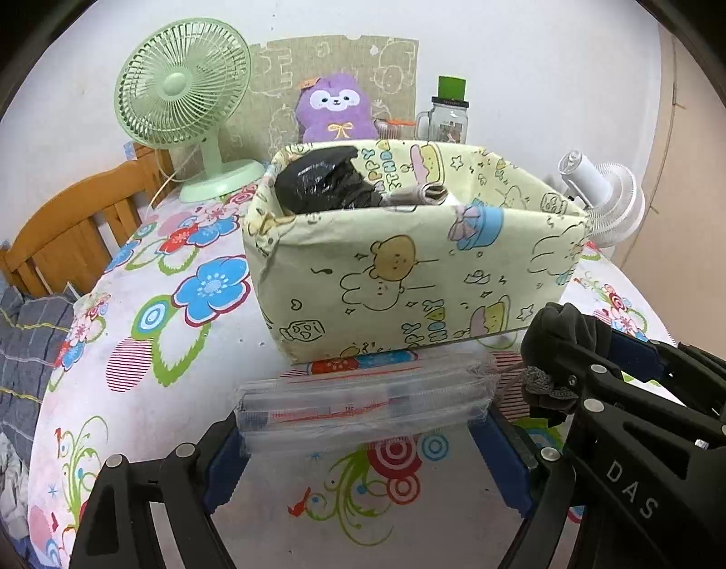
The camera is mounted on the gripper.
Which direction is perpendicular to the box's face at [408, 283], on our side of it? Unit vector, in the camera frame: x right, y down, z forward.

[0.19, 0.66, -0.73]

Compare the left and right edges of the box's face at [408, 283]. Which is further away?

right

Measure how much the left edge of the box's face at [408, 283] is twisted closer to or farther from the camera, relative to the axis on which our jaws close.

closer by 11°

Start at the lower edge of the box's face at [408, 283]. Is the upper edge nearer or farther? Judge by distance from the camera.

nearer

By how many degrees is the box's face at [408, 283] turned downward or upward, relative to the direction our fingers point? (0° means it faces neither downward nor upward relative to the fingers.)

down by 33°

